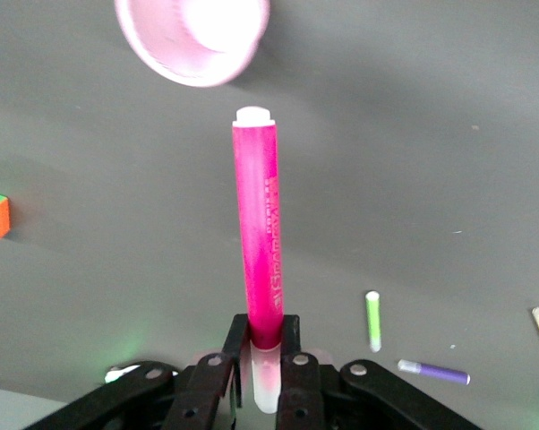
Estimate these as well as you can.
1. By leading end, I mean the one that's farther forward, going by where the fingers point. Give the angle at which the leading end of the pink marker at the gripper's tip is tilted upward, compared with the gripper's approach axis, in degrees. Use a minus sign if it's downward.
-72
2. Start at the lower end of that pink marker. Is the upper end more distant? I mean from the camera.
Nope
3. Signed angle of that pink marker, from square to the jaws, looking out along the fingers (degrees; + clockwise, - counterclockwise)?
-1
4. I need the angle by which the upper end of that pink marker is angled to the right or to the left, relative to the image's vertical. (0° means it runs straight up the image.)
4 deg left
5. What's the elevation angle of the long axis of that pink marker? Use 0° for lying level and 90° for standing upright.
13 deg
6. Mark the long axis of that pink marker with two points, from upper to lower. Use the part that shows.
(251,106) and (269,349)
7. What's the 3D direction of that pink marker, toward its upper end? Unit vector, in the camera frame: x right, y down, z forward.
(-0.06, -0.93, -0.37)
